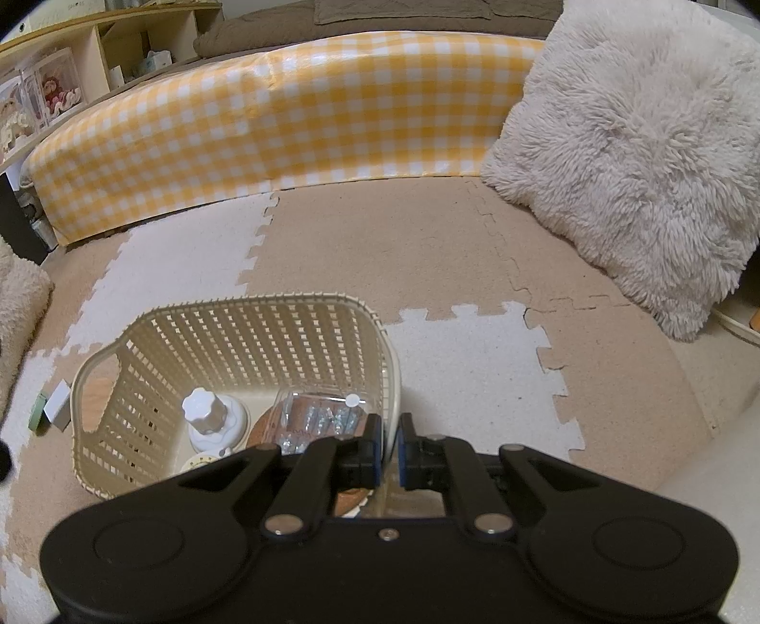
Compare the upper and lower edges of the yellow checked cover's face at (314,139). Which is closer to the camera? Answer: the upper edge
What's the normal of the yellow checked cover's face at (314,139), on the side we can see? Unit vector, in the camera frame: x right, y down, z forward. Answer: x=0.06, y=0.83, z=-0.55
